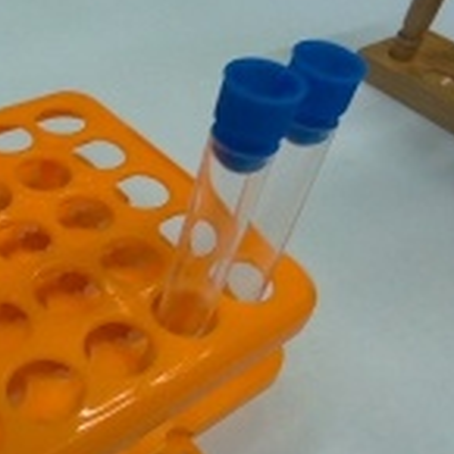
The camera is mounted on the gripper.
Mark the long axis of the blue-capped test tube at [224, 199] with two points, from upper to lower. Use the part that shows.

[271, 60] and [177, 332]

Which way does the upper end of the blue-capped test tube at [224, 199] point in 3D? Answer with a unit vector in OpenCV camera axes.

[0.25, -0.70, -0.67]

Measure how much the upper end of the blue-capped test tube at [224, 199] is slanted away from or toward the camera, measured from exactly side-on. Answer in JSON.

{"direction": "toward", "degrees": 42}

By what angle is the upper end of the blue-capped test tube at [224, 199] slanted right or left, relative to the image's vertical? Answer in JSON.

{"direction": "right", "degrees": 19}

